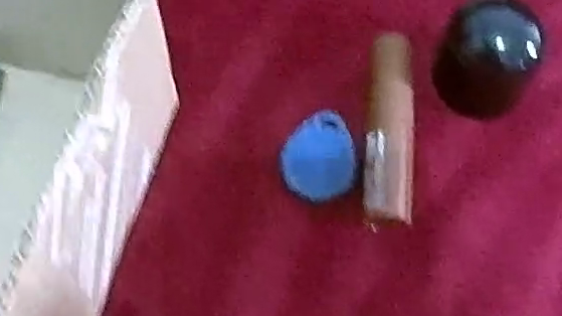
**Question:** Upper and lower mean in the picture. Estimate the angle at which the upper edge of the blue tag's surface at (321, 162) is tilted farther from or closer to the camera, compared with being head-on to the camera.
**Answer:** 23 degrees farther from the camera

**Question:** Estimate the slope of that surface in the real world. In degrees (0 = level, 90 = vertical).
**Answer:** 2 degrees

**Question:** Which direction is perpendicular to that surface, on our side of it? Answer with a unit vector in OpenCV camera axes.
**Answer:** (-0.01, -0.40, -0.92)

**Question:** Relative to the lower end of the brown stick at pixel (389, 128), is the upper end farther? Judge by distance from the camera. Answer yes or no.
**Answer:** Yes

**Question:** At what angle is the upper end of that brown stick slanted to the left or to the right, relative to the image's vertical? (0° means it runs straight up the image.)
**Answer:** 2 degrees to the right

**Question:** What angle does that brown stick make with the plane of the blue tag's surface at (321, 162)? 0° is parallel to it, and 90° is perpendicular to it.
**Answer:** 2 degrees

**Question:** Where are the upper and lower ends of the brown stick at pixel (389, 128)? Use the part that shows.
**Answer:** (392, 32) and (385, 224)

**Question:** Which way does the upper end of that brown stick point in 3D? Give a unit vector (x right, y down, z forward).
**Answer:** (0.11, -0.89, 0.43)

